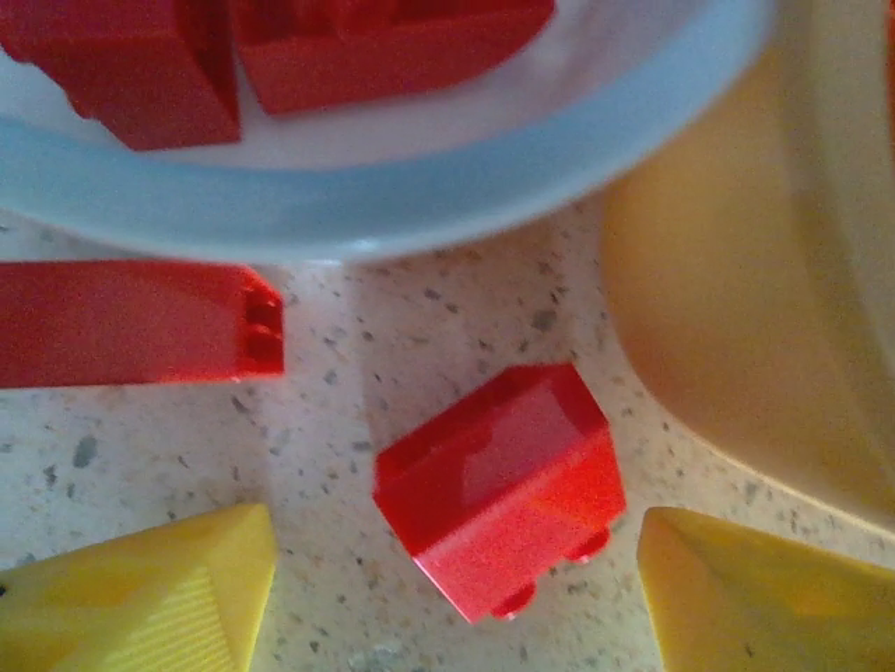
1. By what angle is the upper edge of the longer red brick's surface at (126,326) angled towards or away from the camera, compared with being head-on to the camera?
away by 2°
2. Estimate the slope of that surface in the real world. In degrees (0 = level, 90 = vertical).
3°
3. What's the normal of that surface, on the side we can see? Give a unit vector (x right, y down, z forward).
[0.13, -0.02, -0.99]
